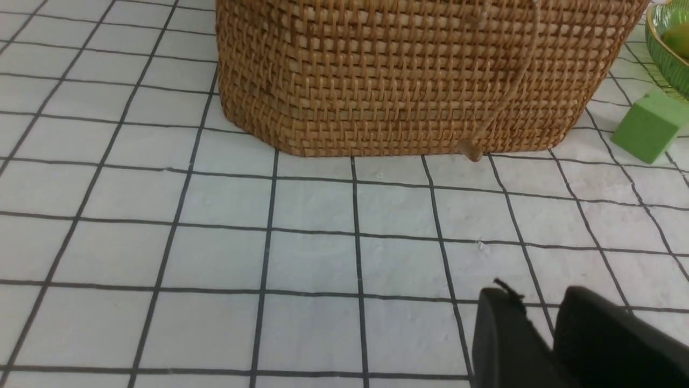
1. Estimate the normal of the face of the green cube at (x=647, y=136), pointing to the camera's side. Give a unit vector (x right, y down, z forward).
[-0.70, 0.40, -0.60]
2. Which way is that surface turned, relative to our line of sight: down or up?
down
